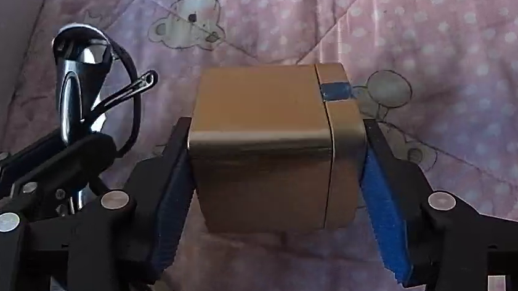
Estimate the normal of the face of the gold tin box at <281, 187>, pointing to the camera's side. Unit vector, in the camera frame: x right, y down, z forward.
[-0.01, 0.65, -0.76]
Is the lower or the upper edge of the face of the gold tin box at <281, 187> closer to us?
Upper
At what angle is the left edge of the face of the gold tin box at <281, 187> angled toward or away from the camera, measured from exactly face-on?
4 degrees toward
